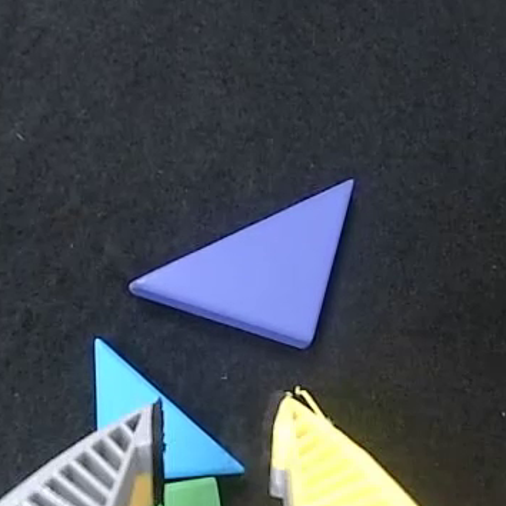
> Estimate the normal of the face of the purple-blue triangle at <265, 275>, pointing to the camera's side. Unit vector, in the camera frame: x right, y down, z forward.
x=0.15, y=-0.35, z=-0.92
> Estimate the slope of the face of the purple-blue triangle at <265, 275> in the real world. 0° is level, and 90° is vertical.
1°
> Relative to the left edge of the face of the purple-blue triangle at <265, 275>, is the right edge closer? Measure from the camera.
nope
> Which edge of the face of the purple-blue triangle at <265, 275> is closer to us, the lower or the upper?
the lower edge
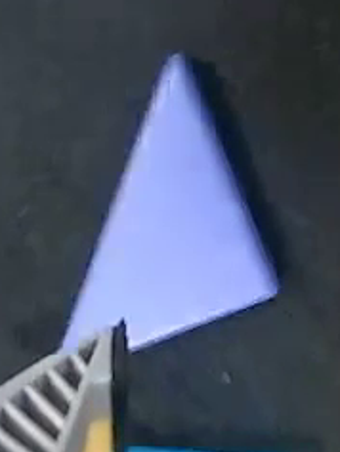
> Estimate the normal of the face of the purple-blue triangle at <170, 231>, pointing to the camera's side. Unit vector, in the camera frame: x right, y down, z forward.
x=-0.19, y=0.15, z=-0.97
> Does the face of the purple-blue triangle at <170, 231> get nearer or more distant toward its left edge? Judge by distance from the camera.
more distant
